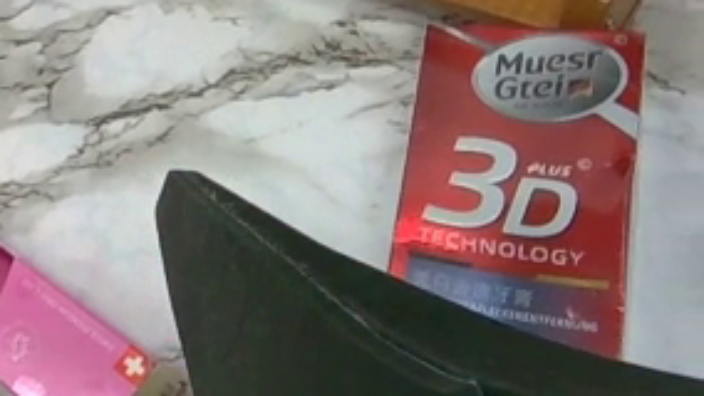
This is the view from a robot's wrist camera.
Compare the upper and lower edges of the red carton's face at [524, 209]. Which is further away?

the upper edge

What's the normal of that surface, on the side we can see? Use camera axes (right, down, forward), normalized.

x=-0.12, y=-0.35, z=-0.93

